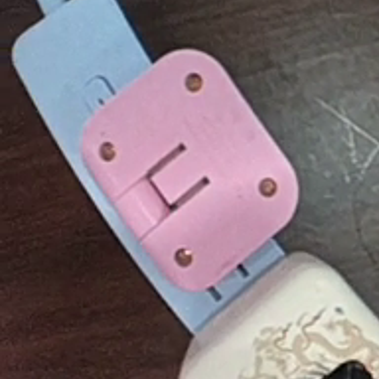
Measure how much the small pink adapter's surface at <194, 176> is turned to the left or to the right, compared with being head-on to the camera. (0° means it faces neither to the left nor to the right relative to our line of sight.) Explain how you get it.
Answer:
Normal (right, down, forward): (-0.14, 0.05, -0.99)
Result: 7° left.
